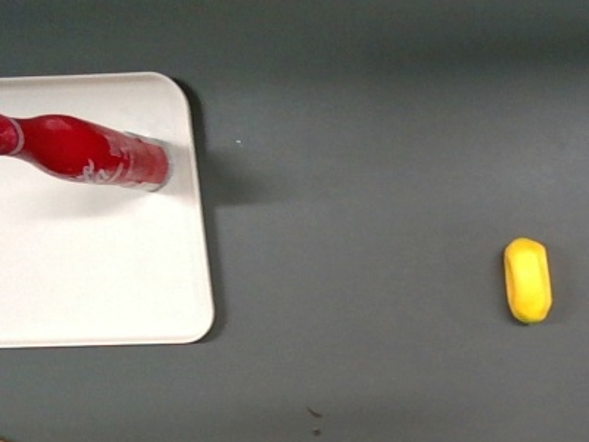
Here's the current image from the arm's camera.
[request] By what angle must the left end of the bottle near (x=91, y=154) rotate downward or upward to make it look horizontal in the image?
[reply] turn it 11 deg down
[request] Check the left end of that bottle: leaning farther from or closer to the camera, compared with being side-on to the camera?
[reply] closer
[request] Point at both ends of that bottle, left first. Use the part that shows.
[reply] (x=0, y=135) and (x=169, y=169)
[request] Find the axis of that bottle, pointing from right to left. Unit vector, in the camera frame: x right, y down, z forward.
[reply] [-0.45, -0.03, -0.89]
